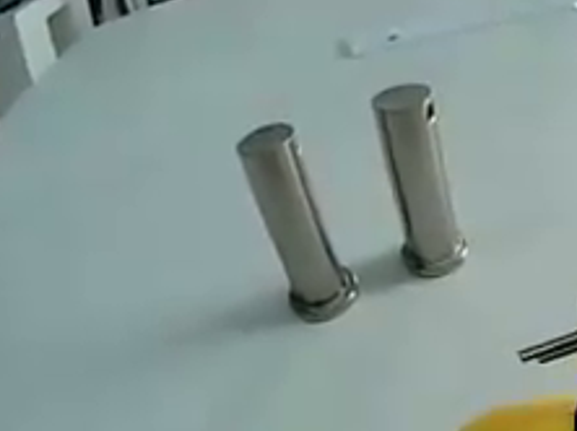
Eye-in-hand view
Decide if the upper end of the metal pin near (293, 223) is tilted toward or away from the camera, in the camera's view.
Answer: toward the camera
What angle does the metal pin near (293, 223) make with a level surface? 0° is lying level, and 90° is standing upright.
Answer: 88 degrees
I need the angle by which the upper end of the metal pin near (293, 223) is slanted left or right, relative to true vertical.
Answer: 0 degrees
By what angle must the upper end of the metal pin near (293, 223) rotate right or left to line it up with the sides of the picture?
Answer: turn it 21 degrees right
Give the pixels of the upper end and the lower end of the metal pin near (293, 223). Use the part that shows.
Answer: (261, 127) and (333, 316)
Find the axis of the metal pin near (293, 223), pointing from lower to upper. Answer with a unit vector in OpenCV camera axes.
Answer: [-0.32, -0.81, -0.50]
